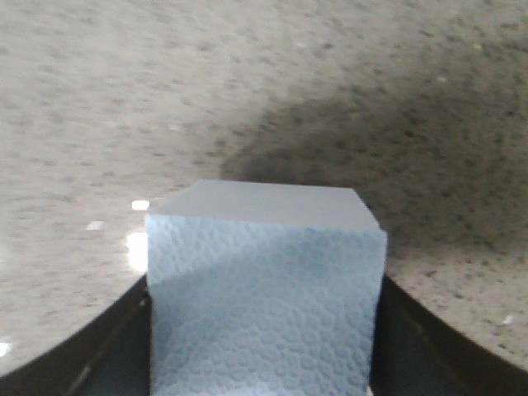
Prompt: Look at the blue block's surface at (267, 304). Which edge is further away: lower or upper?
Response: lower

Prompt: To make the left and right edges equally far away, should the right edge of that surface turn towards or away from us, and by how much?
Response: turn it away from us by 6°

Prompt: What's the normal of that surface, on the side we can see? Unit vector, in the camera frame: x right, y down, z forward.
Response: [-0.10, 0.18, -0.98]

